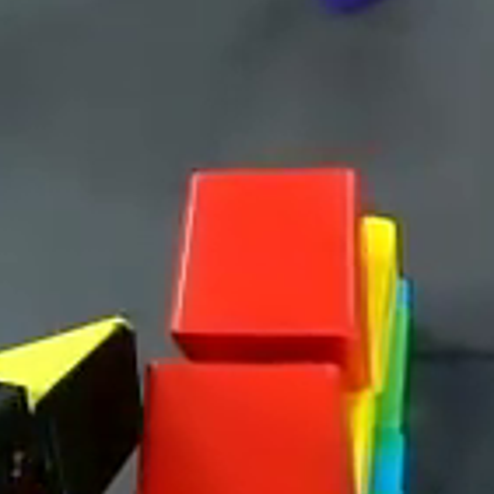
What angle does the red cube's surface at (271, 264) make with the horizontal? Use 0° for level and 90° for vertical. 1°
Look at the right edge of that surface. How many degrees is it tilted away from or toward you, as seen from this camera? 11° toward
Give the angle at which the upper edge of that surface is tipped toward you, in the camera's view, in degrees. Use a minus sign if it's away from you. -28
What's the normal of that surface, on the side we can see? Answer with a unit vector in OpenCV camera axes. x=-0.19, y=-0.49, z=-0.85
